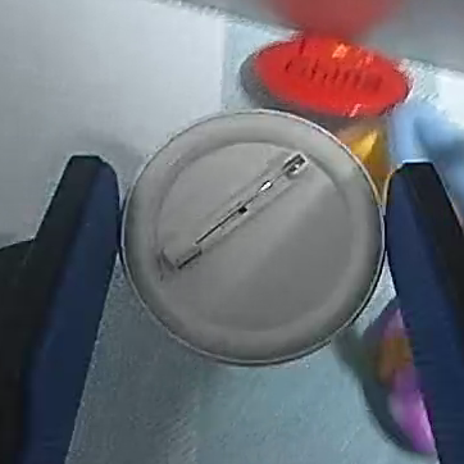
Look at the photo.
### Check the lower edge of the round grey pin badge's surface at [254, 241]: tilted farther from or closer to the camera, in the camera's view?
closer to the camera

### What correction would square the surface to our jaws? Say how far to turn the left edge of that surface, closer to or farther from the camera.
turn it 1° farther from the camera

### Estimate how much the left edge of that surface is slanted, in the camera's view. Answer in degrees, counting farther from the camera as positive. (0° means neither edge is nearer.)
-2

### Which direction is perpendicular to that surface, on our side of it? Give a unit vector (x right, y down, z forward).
(0.01, -0.16, -0.99)

